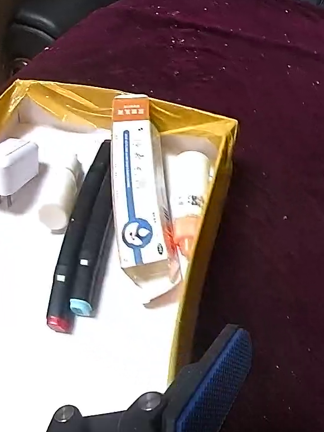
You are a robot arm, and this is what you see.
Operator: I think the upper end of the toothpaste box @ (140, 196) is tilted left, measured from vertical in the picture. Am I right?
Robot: Yes
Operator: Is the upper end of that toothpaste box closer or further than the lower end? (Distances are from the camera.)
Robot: Further
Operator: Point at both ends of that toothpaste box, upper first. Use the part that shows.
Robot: (132, 92) and (162, 298)
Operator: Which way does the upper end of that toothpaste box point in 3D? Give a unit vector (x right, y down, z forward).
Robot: (-0.20, -0.87, 0.44)
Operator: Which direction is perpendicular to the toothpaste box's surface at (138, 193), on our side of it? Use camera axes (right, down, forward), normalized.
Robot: (-0.01, -0.47, -0.88)
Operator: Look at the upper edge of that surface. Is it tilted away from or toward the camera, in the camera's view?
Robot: Away from the camera
